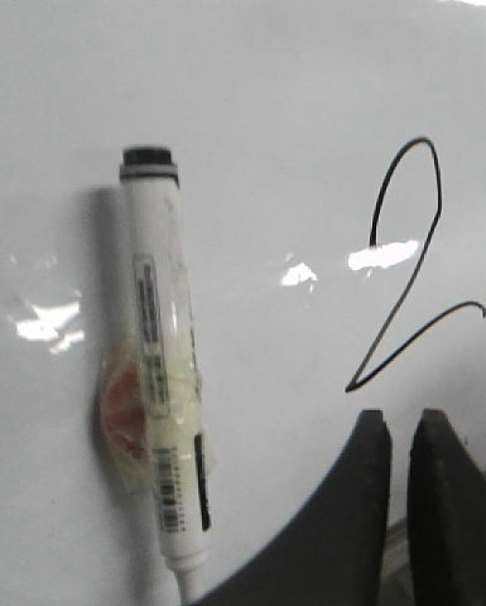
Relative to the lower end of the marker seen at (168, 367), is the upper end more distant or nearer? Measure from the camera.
Nearer
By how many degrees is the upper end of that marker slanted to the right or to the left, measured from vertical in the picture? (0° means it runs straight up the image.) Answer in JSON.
{"direction": "left", "degrees": 6}
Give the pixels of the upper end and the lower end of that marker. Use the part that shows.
(145, 146) and (191, 603)
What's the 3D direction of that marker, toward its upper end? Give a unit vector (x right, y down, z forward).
[-0.09, -0.99, -0.08]
